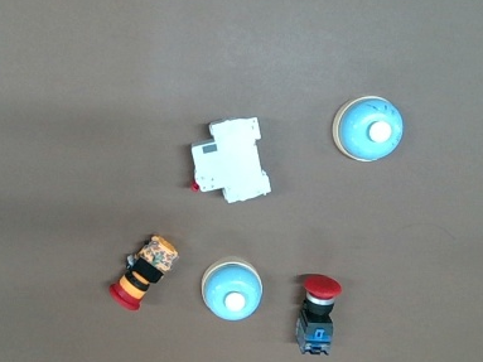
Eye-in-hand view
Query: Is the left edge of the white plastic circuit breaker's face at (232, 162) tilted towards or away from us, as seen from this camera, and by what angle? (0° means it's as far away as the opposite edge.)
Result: towards us by 5 degrees
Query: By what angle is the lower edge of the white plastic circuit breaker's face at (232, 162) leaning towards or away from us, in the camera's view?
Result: away from us by 9 degrees
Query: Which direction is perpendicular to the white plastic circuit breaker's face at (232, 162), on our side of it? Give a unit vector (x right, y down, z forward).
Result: (0.11, 0.19, -0.98)
